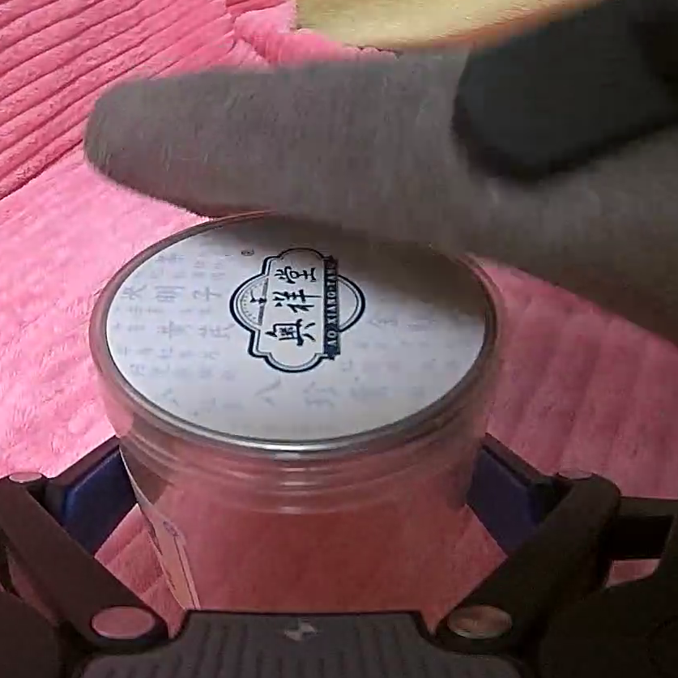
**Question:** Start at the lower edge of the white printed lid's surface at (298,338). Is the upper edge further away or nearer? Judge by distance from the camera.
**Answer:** further away

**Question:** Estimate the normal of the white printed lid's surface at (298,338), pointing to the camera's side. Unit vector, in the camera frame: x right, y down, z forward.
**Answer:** (0.01, -0.68, -0.74)

